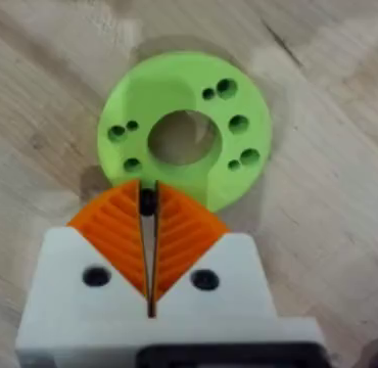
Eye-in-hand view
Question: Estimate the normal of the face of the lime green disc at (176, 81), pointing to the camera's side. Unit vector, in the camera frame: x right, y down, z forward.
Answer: x=0.12, y=0.43, z=-0.90

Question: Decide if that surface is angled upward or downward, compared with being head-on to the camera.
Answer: Down.

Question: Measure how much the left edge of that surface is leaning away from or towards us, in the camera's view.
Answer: 5° towards.

